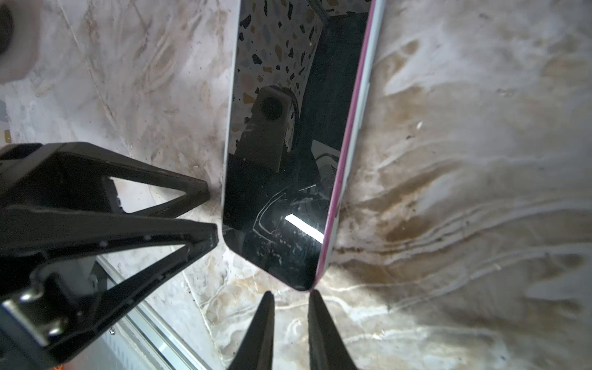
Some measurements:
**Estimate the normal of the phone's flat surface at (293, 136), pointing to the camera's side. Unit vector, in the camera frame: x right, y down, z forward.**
x=-0.33, y=0.12, z=-0.93

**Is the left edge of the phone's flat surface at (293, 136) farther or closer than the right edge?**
Farther.

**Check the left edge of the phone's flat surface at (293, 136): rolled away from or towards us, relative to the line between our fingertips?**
Away.

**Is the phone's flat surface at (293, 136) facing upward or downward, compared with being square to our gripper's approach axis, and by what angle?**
Up by 20 degrees.

